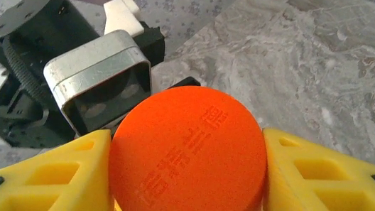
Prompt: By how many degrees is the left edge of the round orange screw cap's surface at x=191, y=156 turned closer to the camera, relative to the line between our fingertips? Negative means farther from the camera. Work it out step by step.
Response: Normal (right, down, forward): x=-0.04, y=-0.50, z=-0.86
Line between the fingertips: x=1.00, y=-0.02, z=0.00
Result: -2

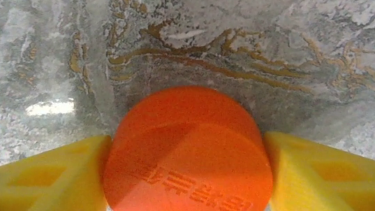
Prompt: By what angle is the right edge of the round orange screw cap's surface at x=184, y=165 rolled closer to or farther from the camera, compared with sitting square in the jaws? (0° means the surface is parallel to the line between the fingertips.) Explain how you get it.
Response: Normal (right, down, forward): x=0.02, y=0.55, z=-0.84
Line between the fingertips: x=1.00, y=-0.02, z=0.00
Result: farther by 1 degree

